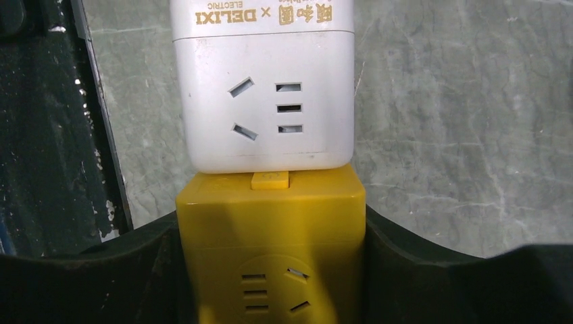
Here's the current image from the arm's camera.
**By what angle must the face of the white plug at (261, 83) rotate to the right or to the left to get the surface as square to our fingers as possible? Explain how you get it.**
Normal (right, down, forward): [-0.01, 0.25, -0.97]
Fingers: [0.02, -0.77, 0.64]
Result: Turn it 1° left.

